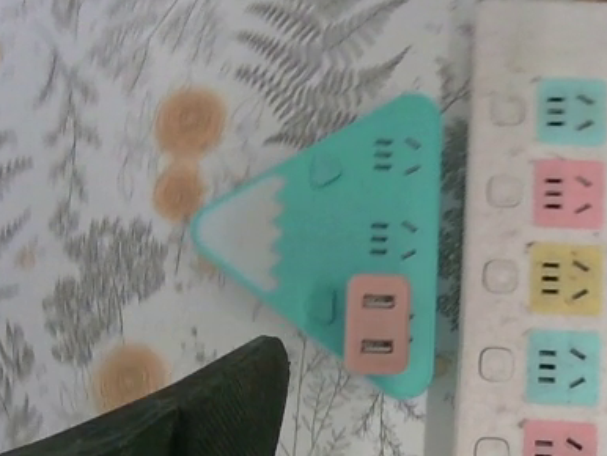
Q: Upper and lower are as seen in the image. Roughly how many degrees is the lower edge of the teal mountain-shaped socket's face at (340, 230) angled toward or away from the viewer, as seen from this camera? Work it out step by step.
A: Normal (right, down, forward): (-0.08, -0.19, -0.98)
Result: 11 degrees toward
